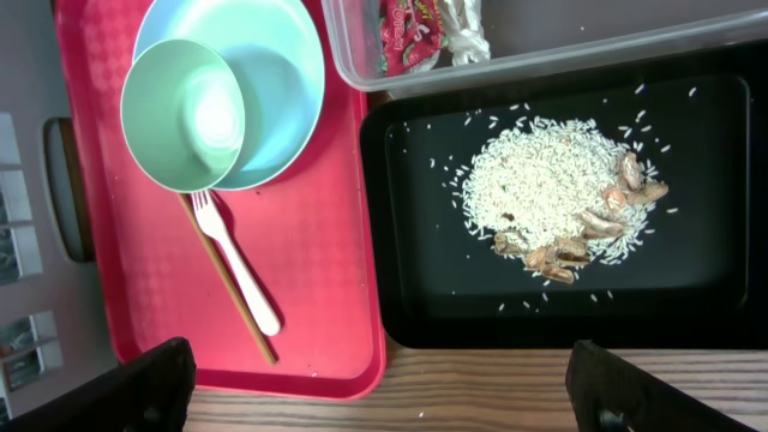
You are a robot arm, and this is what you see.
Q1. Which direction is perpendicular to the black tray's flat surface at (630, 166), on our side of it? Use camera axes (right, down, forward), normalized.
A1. x=-0.24, y=0.15, z=-0.96

